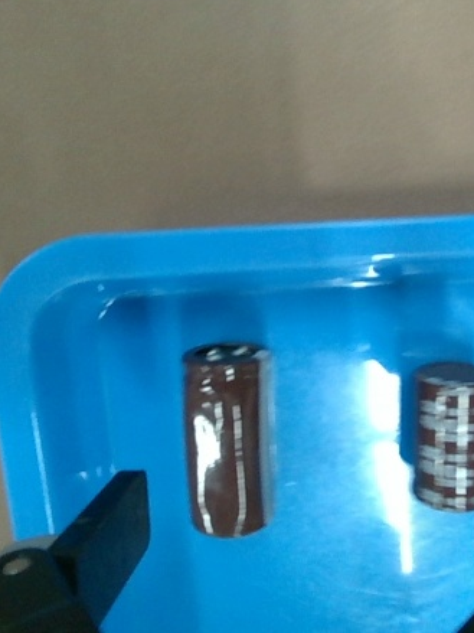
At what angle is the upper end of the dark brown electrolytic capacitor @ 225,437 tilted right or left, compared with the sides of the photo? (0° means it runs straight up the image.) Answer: 2° left
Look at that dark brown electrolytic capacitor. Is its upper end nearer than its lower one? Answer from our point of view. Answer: Yes
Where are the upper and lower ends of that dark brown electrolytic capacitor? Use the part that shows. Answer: 223,344 and 228,537
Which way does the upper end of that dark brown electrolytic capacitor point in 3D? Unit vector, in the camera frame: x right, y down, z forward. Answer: x=-0.02, y=-0.96, z=-0.29
